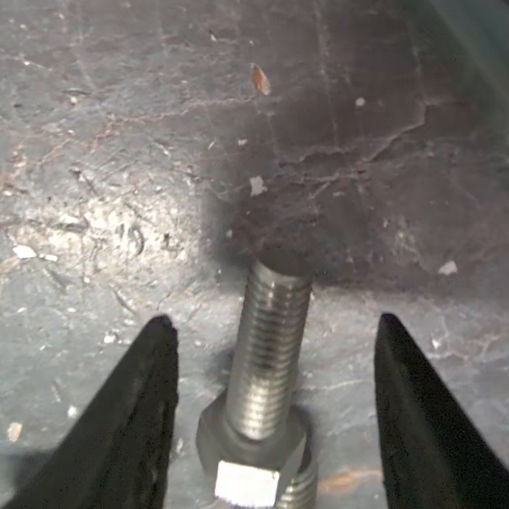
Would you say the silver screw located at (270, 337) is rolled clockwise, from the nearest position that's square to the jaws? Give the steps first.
Ends: upper (288, 251); lower (250, 438)
Axis, lower to upper (right, down, forward): [0.20, -0.91, -0.36]
Fingers: [0.03, -0.71, 0.70]
Result: Yes.

